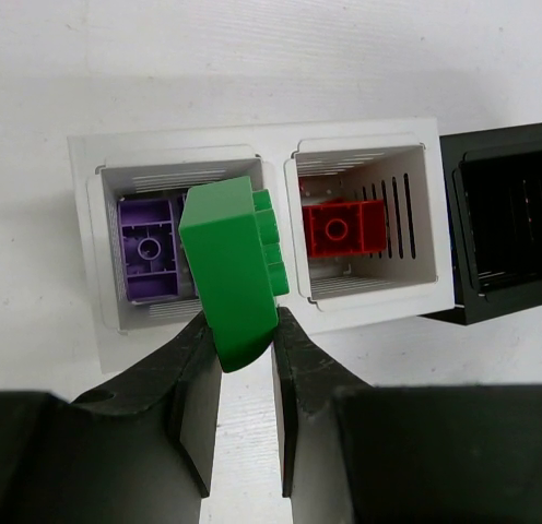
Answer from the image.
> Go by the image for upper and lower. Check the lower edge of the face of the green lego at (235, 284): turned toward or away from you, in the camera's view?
Away.
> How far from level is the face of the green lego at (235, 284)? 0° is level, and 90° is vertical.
31 degrees.
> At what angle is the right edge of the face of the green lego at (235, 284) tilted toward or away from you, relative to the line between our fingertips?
Away by 2 degrees.
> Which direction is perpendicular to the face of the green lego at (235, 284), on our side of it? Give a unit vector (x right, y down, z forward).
(0.05, 0.48, -0.88)
